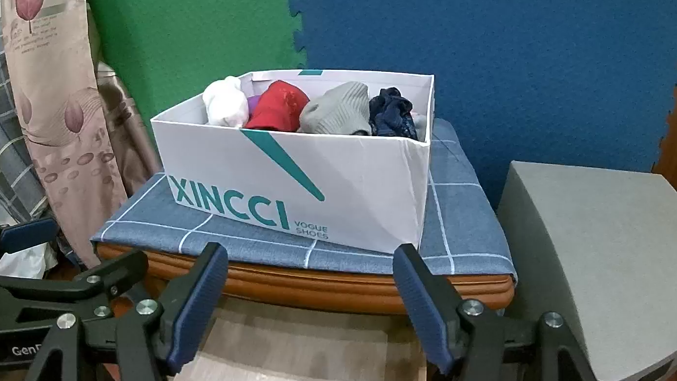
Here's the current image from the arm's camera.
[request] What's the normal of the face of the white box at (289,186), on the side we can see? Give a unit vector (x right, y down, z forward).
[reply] (-0.32, 0.56, -0.77)
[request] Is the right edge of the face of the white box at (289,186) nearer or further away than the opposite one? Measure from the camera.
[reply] nearer
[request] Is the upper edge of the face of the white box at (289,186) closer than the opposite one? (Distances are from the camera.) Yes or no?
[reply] yes
